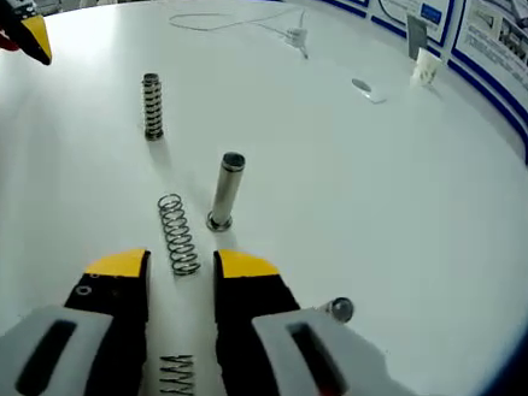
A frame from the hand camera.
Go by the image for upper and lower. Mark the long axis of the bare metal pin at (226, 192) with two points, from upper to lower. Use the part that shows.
(234, 152) and (216, 231)
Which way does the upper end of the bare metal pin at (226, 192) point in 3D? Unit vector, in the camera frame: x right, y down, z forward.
x=0.24, y=-0.59, z=-0.77
